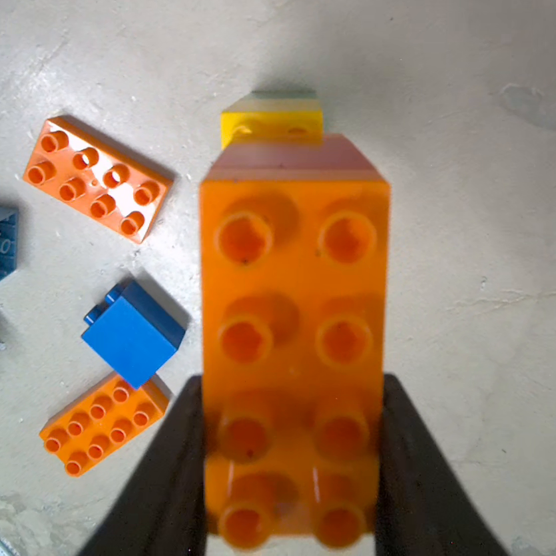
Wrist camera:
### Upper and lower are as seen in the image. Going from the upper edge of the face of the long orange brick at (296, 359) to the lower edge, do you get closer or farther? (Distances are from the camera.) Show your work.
Normal (right, down, forward): x=0.02, y=0.32, z=-0.95
Result: farther

